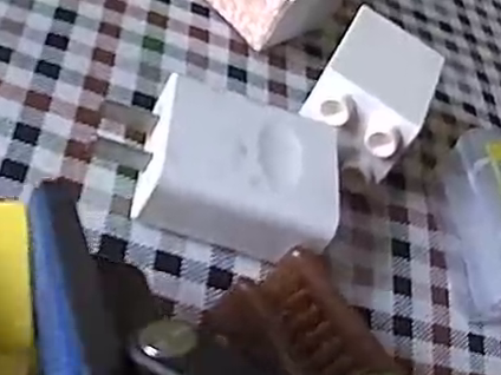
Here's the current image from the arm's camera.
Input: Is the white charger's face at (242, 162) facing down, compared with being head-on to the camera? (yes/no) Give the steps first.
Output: Normal (right, down, forward): [0.42, -0.53, -0.74]
Result: No
